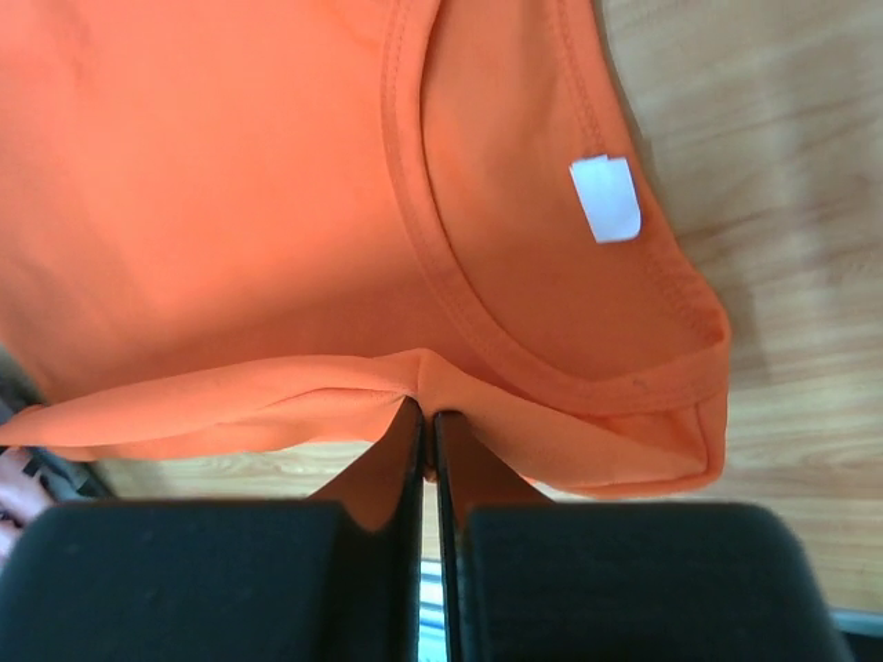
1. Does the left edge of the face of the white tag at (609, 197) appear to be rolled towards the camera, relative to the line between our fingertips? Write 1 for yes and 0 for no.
0
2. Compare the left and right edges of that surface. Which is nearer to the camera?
The right edge
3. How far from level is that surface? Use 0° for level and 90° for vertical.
2 degrees
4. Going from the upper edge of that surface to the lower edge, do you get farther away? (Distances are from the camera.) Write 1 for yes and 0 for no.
1
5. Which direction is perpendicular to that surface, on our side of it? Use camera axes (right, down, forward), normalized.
x=-0.47, y=0.53, z=-0.71
